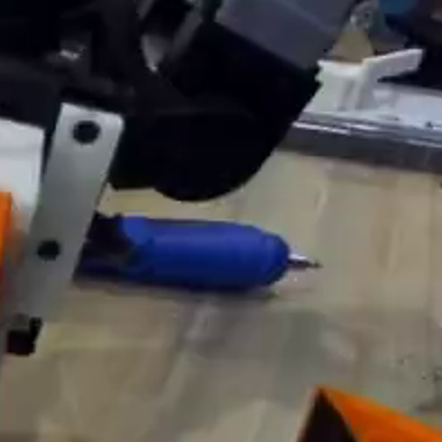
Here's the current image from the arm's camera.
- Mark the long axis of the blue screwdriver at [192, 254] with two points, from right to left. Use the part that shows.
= [313, 264] and [79, 245]
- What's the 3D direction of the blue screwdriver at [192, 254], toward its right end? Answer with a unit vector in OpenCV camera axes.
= (0.98, 0.11, 0.17)
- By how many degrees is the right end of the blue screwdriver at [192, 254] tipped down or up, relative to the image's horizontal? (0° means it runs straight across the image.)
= 5 deg down
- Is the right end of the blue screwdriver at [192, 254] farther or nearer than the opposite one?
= Farther
